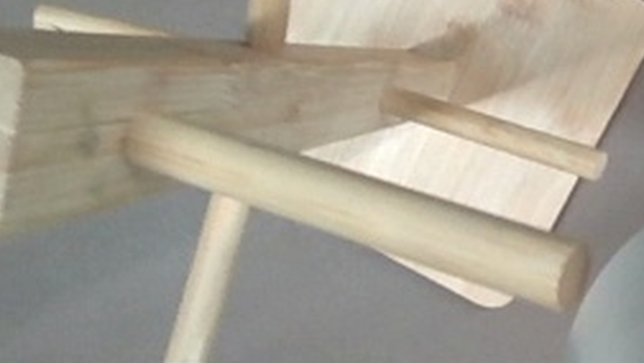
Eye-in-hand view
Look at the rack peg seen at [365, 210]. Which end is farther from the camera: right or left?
The left end
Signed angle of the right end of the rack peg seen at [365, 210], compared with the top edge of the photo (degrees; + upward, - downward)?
-19
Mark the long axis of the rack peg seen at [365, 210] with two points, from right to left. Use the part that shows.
[584, 283] and [125, 129]
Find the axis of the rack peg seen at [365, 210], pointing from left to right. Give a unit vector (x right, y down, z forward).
[0.76, 0.26, -0.60]
